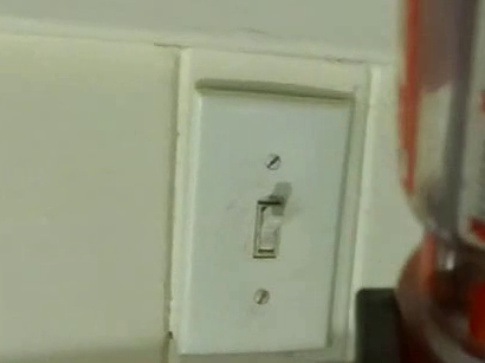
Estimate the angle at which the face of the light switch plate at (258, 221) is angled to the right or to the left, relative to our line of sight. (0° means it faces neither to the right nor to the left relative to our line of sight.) 17 degrees right
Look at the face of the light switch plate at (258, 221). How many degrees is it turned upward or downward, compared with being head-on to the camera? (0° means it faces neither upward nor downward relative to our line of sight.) 14 degrees down
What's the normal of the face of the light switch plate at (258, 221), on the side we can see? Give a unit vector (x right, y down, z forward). [0.27, 0.20, -0.94]
